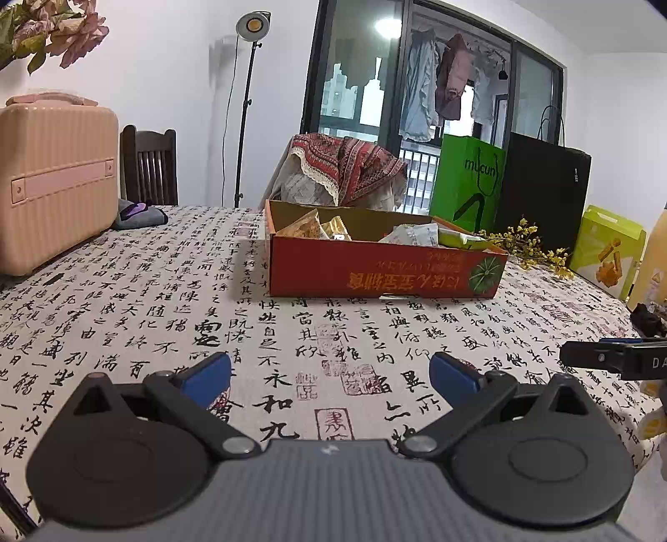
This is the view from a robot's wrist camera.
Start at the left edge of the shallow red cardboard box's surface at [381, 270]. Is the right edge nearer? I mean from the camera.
No.
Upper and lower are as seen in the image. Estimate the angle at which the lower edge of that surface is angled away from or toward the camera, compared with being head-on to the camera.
28 degrees away from the camera.
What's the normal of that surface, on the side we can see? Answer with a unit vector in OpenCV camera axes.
(0.22, 0.44, -0.87)
